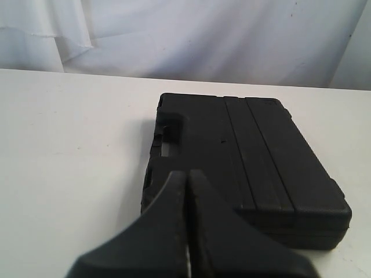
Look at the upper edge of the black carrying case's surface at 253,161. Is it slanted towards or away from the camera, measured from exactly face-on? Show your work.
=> Normal (right, down, forward): x=0.06, y=-0.83, z=-0.55
Result: Away.
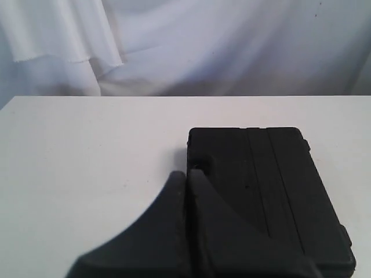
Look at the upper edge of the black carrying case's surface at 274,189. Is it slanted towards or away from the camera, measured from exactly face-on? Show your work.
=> Normal (right, down, forward): x=-0.05, y=-0.75, z=-0.66
Result: Away.
